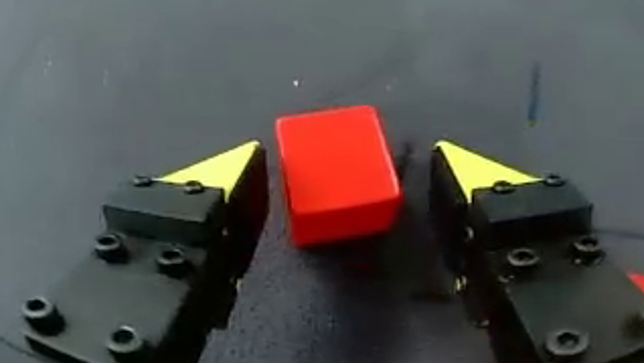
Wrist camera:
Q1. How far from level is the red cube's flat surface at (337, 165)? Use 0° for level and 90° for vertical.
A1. 1°

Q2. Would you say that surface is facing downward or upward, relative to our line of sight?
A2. up

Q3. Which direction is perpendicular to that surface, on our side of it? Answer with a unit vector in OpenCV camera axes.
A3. (0.02, -0.41, -0.91)

